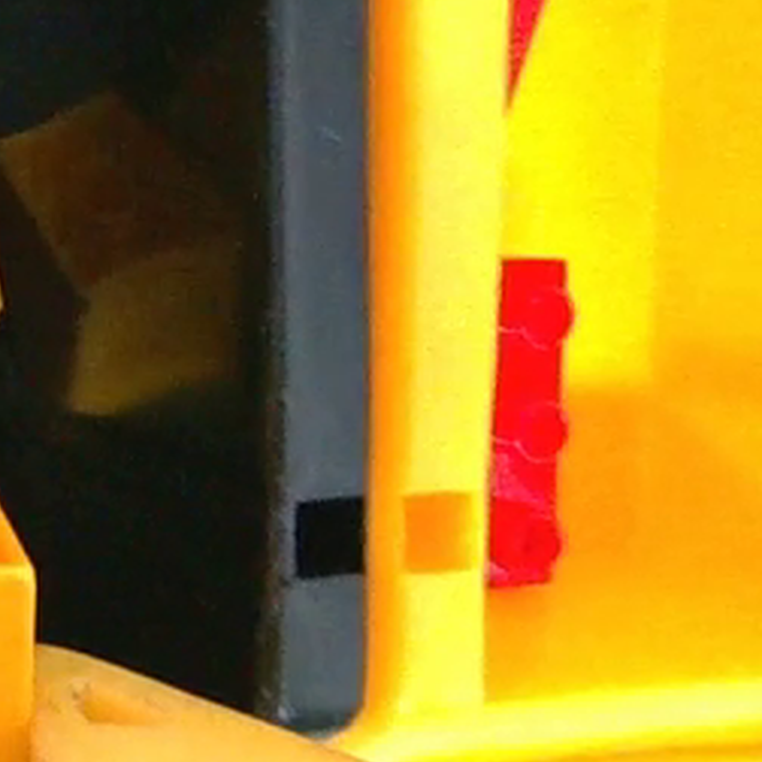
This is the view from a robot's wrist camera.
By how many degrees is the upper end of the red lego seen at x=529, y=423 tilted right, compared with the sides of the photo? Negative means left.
3
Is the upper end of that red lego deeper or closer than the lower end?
closer
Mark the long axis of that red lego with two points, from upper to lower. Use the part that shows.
x=537, y=260 and x=519, y=589
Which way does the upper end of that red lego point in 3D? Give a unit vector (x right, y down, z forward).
[0.06, -0.99, -0.16]
